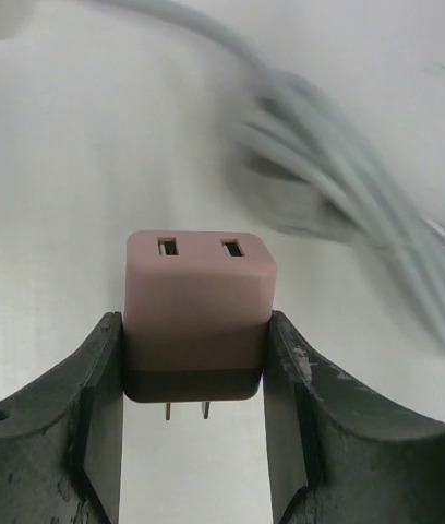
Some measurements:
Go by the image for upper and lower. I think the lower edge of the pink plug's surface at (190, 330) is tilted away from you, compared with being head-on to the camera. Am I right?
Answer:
yes
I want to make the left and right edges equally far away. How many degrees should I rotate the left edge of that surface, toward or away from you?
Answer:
turn it 5 degrees away from me
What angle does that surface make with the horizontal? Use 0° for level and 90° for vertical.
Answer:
21 degrees
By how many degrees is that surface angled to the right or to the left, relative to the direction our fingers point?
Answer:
7 degrees right
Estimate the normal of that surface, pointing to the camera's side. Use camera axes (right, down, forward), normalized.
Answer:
x=0.14, y=0.34, z=-0.93
